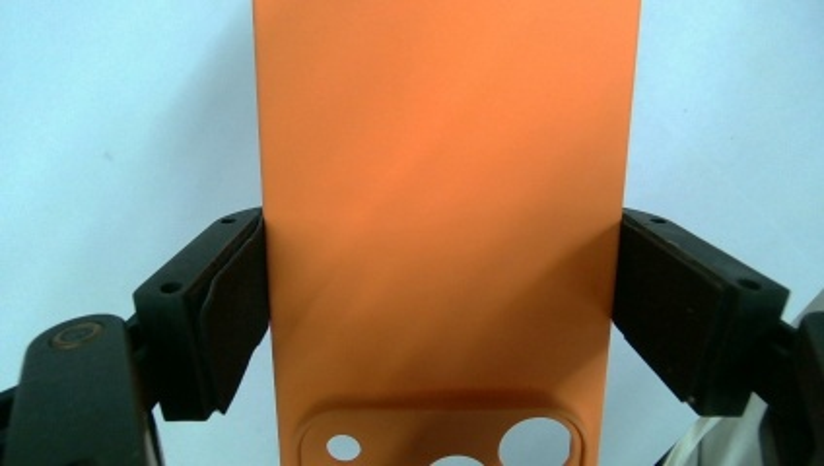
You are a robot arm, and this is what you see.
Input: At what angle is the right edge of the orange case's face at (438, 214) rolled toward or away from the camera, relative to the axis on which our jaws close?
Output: 1 degree away
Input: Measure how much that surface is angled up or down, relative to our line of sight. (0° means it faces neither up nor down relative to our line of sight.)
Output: 8 degrees down
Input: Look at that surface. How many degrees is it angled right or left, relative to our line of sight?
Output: 4 degrees right
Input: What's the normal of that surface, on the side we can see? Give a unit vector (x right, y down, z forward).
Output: (0.02, 0.18, -0.98)
